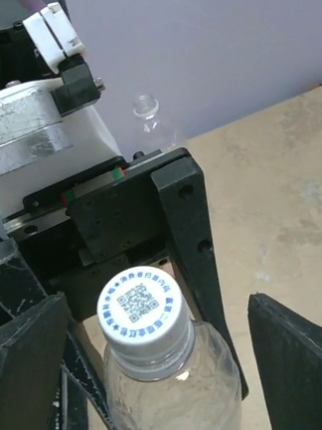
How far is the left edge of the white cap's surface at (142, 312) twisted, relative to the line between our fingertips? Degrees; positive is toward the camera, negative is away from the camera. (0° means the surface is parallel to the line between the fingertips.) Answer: -10
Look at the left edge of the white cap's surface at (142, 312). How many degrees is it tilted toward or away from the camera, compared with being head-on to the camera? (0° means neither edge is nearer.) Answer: away by 13°
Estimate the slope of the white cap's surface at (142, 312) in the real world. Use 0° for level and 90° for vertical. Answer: 11°
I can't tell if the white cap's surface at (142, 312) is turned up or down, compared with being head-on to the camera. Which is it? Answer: up
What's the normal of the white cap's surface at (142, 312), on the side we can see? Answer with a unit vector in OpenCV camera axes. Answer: x=-0.17, y=-0.59, z=-0.79
